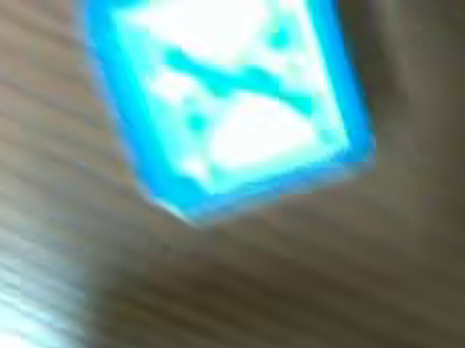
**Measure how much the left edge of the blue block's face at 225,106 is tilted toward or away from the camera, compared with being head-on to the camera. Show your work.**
Normal (right, down, forward): (0.01, -0.12, -0.99)
Result: 0°.

